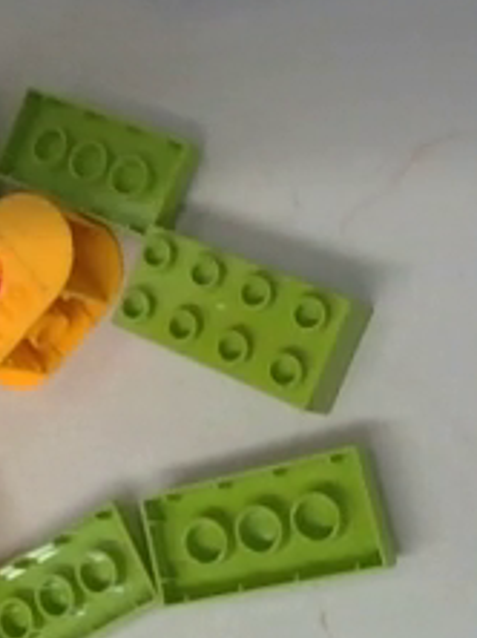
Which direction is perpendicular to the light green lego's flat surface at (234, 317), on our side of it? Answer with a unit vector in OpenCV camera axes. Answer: x=-0.38, y=-0.13, z=-0.92
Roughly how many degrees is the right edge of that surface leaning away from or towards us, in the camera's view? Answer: 23° towards us
